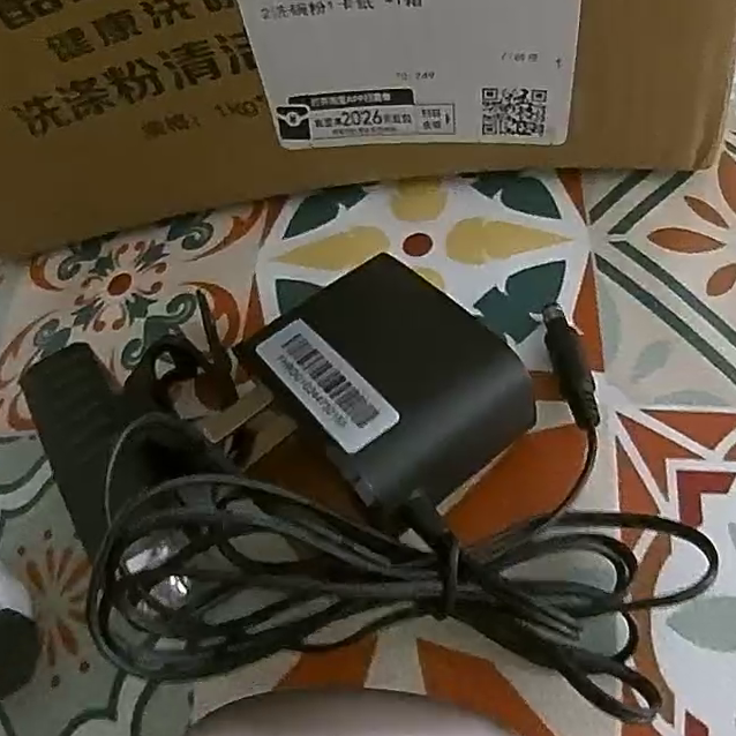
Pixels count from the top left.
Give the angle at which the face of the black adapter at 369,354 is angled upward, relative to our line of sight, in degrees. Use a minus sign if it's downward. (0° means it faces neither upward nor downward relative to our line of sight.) 41
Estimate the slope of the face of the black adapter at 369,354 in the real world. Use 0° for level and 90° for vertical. 9 degrees
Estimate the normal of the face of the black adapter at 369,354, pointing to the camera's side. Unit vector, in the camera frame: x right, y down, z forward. (-0.21, -0.63, -0.75)
